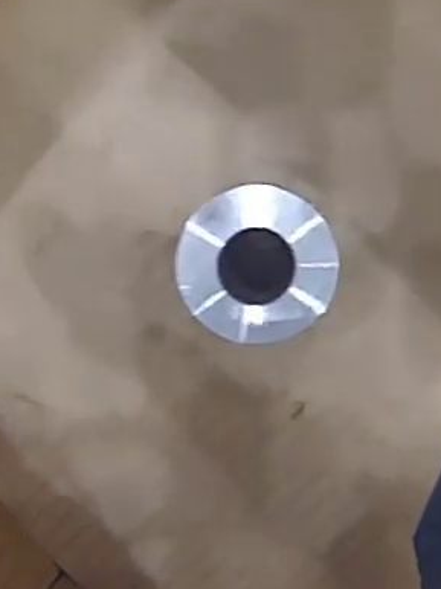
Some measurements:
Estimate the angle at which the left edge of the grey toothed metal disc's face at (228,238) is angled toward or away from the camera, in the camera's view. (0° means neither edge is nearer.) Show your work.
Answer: Normal (right, down, forward): x=-0.13, y=0.15, z=-0.98
Result: Away by 7°
